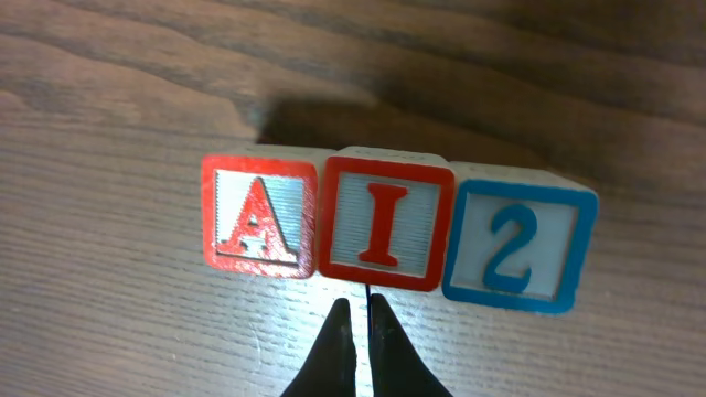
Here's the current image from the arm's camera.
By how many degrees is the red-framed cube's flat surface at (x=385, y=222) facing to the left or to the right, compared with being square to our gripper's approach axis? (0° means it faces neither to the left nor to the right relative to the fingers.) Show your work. Normal (right, down, forward): (-0.15, 0.23, -0.96)
Fingers: (0.00, -0.42, 0.91)
Result: 9° left.
